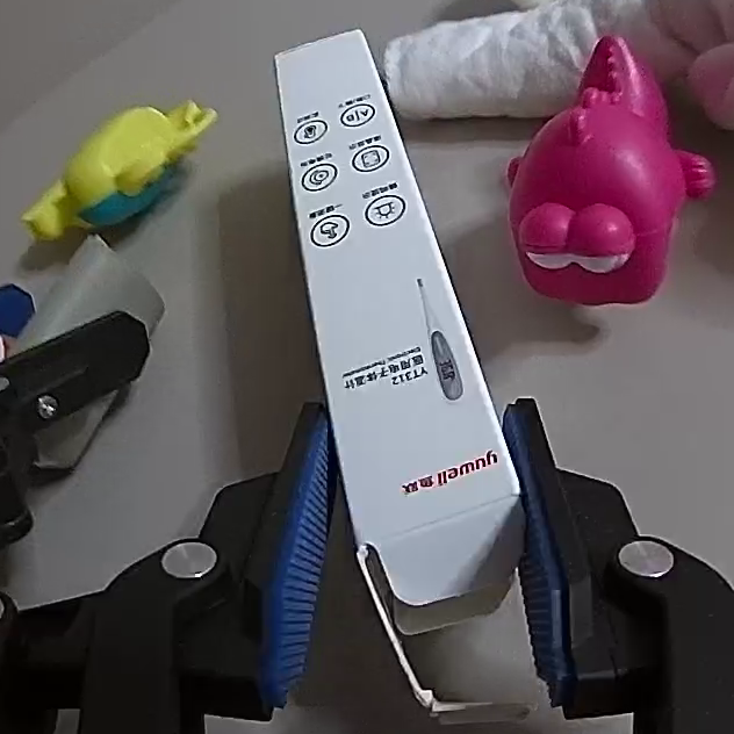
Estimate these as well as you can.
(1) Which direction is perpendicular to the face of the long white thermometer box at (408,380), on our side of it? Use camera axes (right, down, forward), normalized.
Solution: (-0.22, -0.56, -0.80)
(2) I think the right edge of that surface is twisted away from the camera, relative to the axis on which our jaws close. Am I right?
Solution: no
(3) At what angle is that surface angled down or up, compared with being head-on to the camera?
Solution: up by 34°
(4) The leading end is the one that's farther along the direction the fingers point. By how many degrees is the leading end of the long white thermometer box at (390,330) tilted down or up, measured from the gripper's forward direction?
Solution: up by 30°
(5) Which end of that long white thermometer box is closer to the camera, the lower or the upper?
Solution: the lower end
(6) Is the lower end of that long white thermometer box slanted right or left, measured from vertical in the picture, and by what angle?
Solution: right by 14°
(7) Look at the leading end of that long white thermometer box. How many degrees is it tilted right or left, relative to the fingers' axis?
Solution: left by 15°
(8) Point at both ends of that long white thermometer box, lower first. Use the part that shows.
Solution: (466,619) and (319,38)
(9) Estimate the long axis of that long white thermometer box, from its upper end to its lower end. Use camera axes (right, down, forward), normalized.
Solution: (0.17, 0.79, -0.59)
